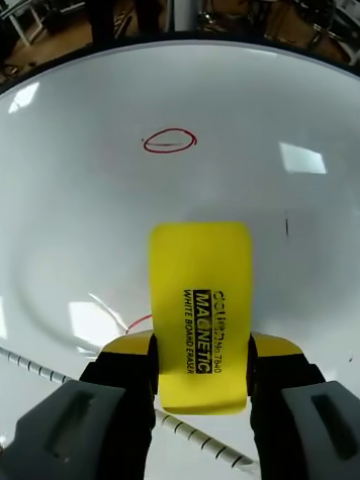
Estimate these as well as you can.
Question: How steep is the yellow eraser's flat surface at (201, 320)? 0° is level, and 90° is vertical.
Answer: 4 degrees

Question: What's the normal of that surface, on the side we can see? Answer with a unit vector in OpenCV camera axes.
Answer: x=-0.11, y=-0.12, z=-0.99

